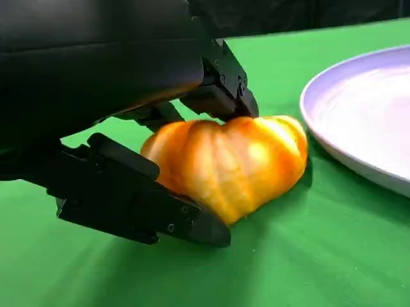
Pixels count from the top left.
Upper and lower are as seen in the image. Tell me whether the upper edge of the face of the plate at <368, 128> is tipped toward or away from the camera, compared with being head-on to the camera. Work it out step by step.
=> Normal (right, down, forward): x=-0.21, y=-0.80, z=-0.56
Result: Away from the camera.
